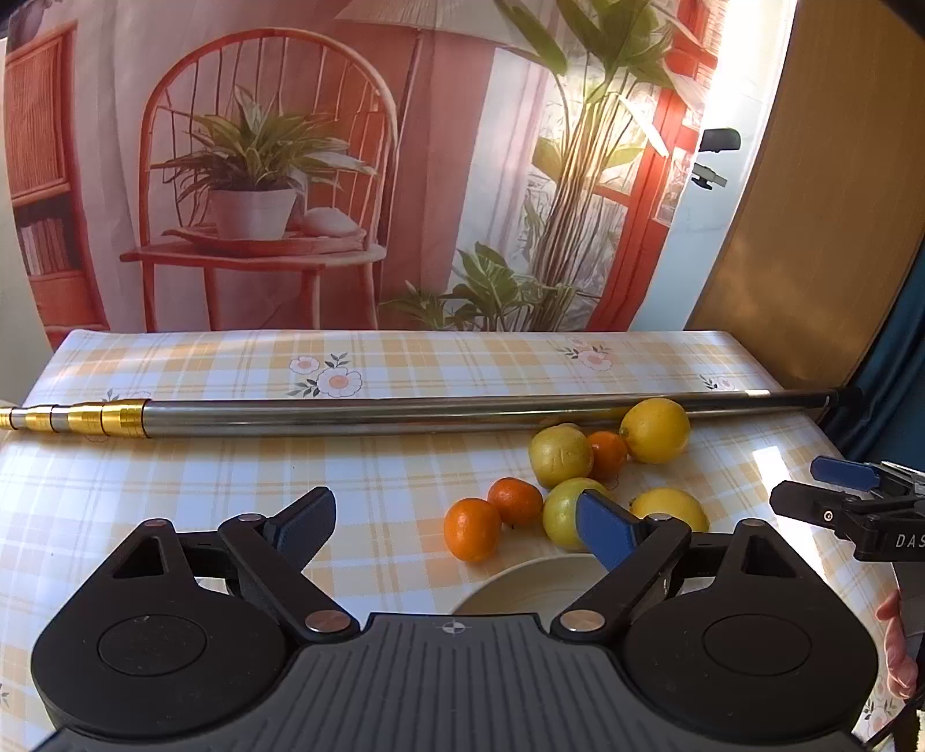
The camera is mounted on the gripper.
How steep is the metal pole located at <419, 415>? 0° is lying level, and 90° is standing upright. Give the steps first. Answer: Ends: right <843, 395>; left <0, 418>
Axis, left to right (right, down, forward): x=0.96, y=-0.01, z=0.27
Up: x=0.17, y=-0.78, z=-0.60
Result: 0 degrees.
